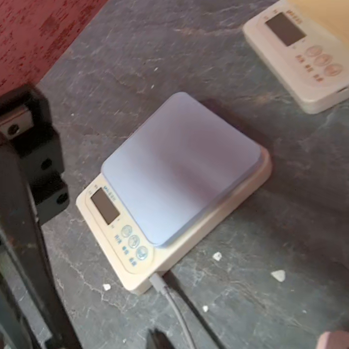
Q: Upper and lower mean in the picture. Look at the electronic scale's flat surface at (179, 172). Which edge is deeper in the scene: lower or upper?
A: upper
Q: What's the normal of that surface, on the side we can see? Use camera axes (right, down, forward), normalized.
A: (-0.38, -0.46, -0.80)
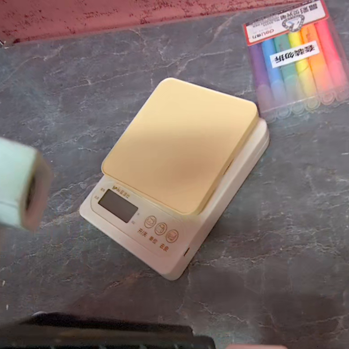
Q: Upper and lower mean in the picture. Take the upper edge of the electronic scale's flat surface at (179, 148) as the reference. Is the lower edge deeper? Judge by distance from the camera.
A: nope
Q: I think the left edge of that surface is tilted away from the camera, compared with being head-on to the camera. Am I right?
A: yep
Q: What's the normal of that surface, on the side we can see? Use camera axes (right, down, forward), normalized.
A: (-0.40, -0.55, -0.73)
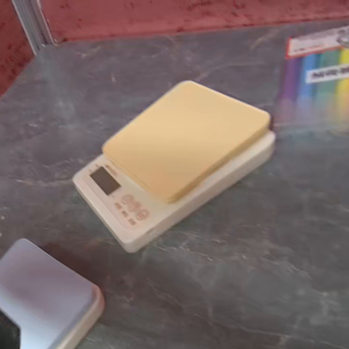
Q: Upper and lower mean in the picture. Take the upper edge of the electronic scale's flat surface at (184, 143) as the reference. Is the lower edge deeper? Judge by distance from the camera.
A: nope
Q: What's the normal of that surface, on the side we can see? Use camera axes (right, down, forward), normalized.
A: (-0.16, -0.70, -0.70)
